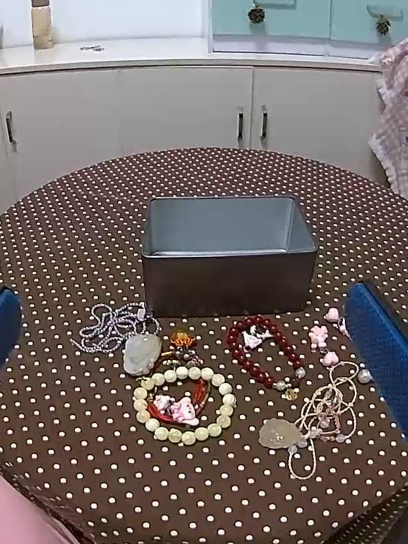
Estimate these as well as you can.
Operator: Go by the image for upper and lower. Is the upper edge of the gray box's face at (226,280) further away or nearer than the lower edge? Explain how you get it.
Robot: Normal (right, down, forward): [0.06, 0.63, -0.77]
Result: nearer
